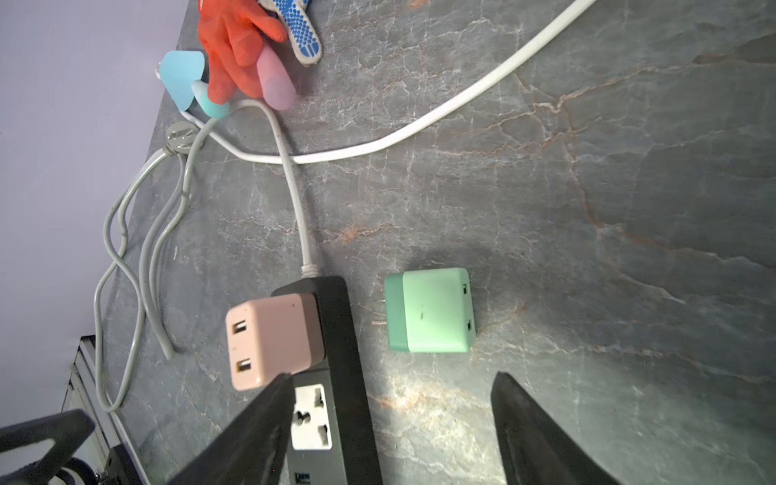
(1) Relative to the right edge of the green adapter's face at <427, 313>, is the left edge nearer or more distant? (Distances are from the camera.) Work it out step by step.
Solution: Normal (right, down, forward): [-0.45, -0.10, -0.89]
Result: more distant
